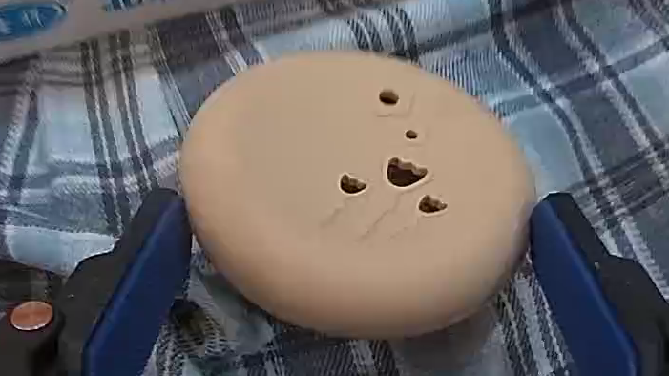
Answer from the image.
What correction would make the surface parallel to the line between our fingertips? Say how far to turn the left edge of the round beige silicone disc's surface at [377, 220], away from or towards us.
Turn it away from us by 7 degrees
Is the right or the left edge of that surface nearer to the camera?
The left edge
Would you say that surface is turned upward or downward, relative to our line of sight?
Upward
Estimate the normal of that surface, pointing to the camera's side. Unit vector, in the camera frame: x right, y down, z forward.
(0.12, -0.57, -0.81)
